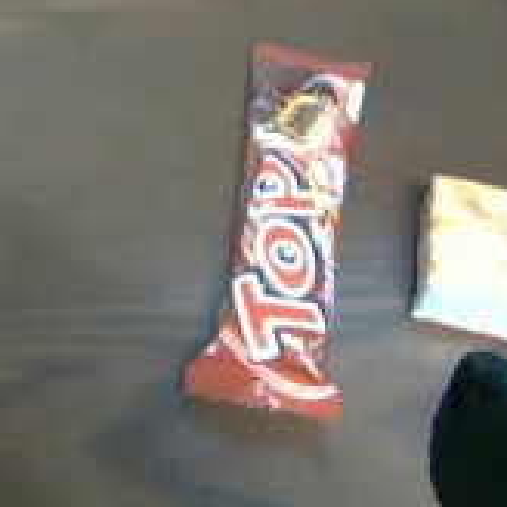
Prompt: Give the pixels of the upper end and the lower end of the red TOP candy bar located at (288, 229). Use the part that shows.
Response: (317, 53) and (256, 410)

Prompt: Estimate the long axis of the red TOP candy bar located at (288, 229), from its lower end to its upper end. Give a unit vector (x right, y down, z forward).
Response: [0.18, -0.86, 0.48]

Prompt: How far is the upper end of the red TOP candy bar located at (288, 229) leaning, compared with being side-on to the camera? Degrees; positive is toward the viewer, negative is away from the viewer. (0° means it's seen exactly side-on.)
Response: -31

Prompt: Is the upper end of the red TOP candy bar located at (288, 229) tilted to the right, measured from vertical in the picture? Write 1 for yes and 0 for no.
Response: 1

